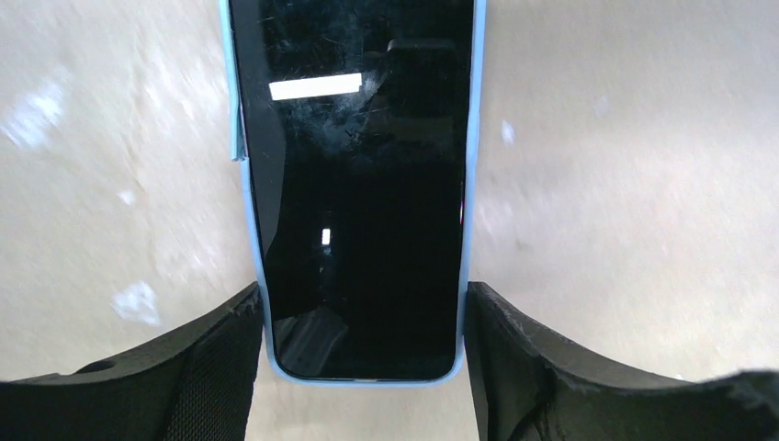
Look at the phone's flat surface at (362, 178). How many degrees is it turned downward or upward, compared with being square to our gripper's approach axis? 30 degrees up.
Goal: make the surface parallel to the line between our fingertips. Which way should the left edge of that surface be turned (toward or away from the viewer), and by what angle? Turn it 3 degrees away from the viewer.
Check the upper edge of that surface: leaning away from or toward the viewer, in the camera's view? Toward.
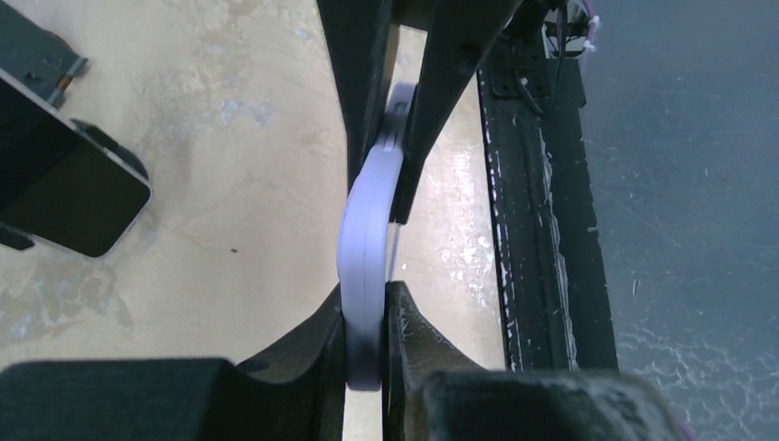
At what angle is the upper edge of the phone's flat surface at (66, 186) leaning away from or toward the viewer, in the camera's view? 23 degrees toward.
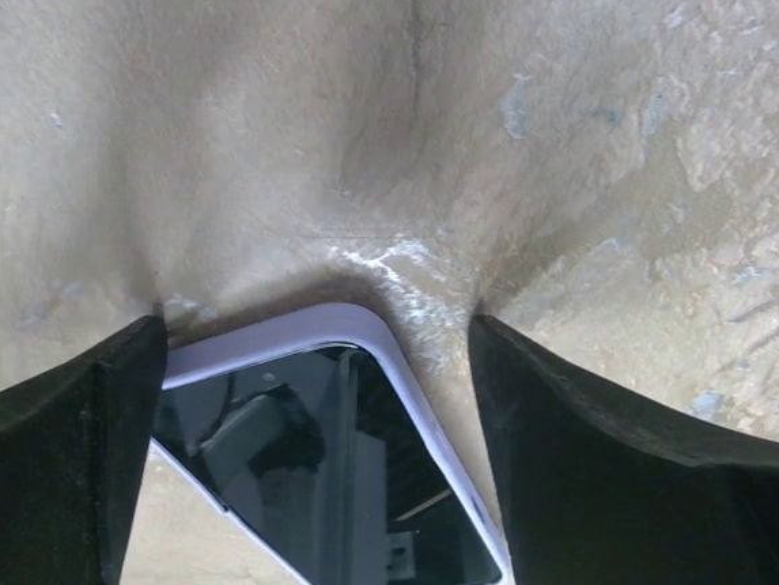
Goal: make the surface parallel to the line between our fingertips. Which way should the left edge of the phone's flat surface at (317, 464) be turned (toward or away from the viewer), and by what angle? 0 degrees.
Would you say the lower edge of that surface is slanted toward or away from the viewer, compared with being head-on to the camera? Away.
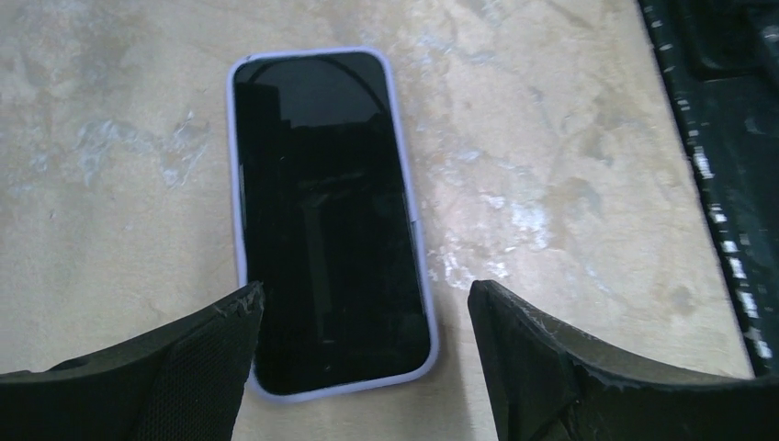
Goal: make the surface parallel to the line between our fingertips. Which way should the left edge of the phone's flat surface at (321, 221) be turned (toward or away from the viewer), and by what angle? Turn it 5 degrees away from the viewer.
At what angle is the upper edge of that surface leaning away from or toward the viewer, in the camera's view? 16 degrees away.
